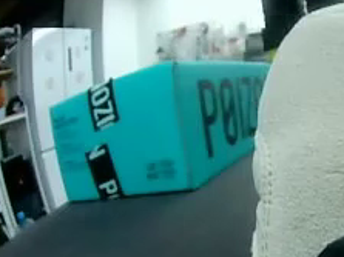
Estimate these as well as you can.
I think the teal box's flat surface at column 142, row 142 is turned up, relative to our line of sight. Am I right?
no
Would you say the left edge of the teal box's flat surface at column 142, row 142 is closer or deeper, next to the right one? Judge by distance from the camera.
deeper
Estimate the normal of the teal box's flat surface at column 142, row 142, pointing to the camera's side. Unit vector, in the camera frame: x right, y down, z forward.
x=-0.54, y=0.19, z=-0.82
